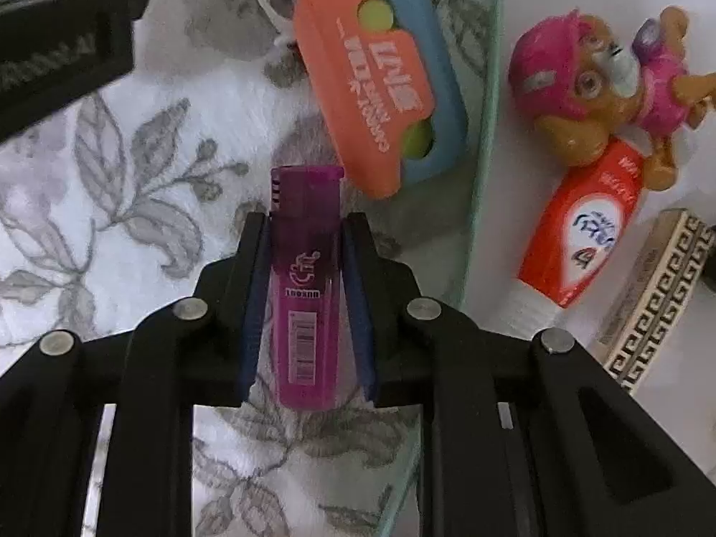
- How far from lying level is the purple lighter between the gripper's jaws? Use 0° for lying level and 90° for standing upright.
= 16 deg
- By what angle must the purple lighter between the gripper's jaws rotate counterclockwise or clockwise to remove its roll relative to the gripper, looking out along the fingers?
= turn it clockwise by 1 deg
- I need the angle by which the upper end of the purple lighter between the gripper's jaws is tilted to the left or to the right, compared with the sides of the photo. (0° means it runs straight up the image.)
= 0 deg
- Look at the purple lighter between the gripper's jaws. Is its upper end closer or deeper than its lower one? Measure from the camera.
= closer
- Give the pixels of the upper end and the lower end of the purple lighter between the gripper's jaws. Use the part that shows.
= (304, 166) and (305, 410)
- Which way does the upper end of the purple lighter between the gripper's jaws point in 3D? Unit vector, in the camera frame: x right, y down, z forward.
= (0.02, -0.93, -0.37)
